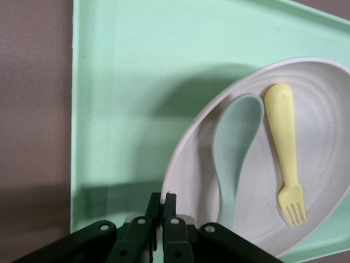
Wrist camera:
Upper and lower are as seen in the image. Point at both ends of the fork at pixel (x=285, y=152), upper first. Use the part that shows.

(x=276, y=84) and (x=295, y=226)

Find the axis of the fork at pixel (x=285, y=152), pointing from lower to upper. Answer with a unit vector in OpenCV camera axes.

[-0.32, -0.86, -0.39]

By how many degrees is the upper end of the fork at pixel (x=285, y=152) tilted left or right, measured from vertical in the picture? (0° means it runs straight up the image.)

Left by 8°

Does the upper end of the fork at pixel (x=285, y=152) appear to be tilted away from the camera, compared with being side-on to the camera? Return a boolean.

False

